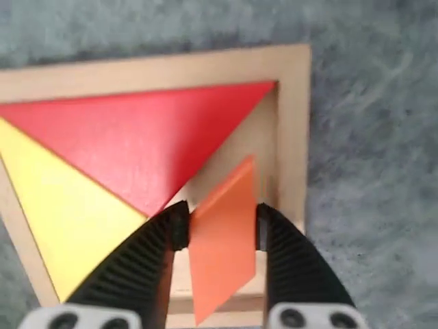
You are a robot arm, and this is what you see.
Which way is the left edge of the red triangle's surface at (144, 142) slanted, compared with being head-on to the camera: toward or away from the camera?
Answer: away
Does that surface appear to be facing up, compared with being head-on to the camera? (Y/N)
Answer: N
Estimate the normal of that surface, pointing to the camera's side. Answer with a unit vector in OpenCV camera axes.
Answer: x=-0.09, y=0.38, z=-0.92
